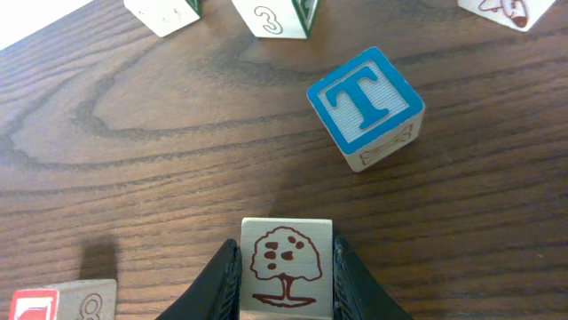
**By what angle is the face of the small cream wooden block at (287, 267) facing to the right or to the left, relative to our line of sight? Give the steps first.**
Normal (right, down, forward): x=-0.10, y=-0.27, z=-0.96
Result: to the left by 5°

